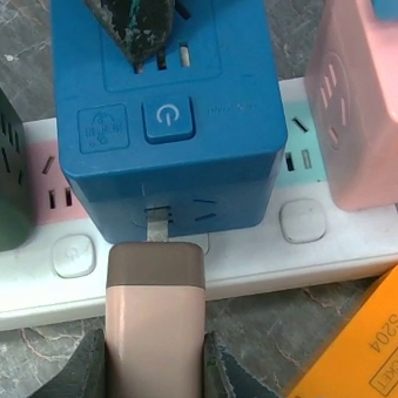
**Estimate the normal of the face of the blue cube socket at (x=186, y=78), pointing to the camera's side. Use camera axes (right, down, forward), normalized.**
(0.00, -0.37, -0.93)

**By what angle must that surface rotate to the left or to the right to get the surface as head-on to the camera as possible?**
Turn it 2° right.

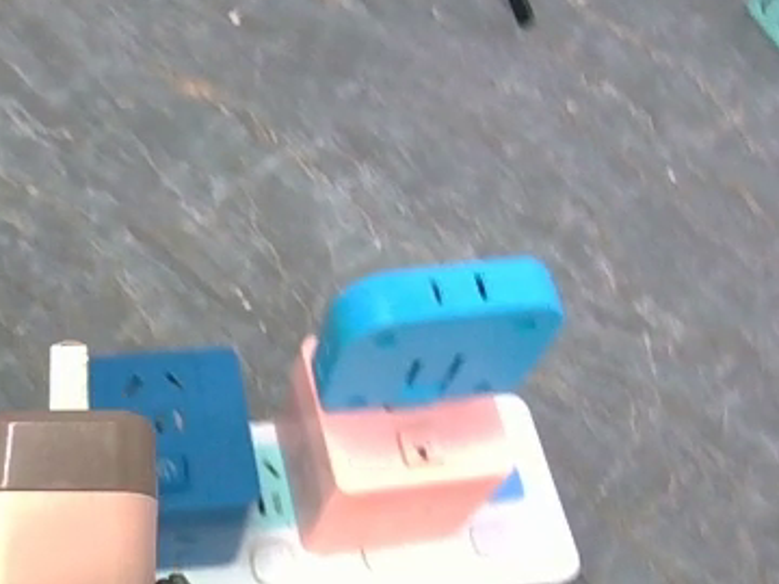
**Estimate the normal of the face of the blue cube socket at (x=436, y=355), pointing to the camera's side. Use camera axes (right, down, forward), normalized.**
(0.23, 0.82, -0.52)

